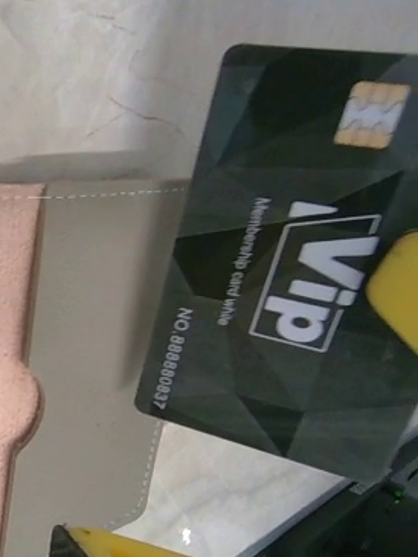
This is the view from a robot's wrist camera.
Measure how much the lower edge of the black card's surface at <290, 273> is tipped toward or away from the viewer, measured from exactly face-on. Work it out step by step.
Normal (right, down, forward): [-0.15, 0.23, -0.96]
Result: Away by 13 degrees
